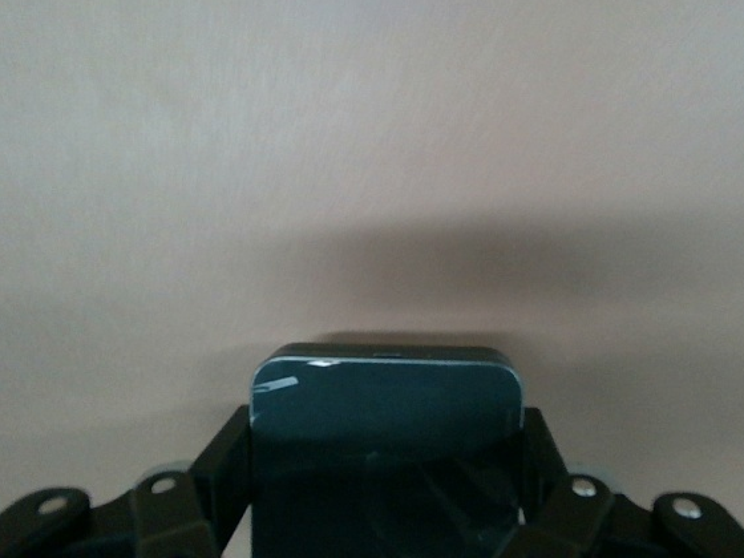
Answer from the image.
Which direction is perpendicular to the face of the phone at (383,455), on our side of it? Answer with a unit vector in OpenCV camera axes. x=-0.10, y=0.10, z=-0.99
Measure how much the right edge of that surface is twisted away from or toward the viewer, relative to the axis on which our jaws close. 0°
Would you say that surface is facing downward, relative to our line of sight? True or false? True
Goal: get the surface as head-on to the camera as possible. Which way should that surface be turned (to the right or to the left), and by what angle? Turn it to the right by 4°
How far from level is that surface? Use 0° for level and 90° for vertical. 4°
